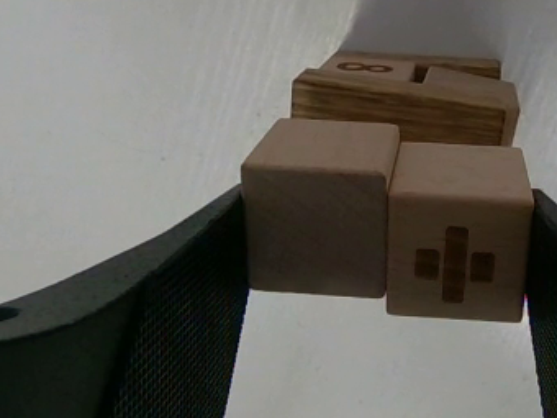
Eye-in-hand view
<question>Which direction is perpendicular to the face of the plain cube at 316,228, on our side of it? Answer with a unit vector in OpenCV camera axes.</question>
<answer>x=-0.28, y=0.45, z=-0.85</answer>
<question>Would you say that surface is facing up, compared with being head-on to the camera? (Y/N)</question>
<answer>N</answer>
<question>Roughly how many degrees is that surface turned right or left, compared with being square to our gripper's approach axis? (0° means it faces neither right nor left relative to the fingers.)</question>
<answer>6 deg left</answer>
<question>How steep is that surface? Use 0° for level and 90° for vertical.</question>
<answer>2 deg</answer>
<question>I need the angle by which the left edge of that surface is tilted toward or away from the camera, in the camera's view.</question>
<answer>15 deg away</answer>
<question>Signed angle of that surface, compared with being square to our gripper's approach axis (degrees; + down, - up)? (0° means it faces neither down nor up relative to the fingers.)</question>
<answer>-31</answer>
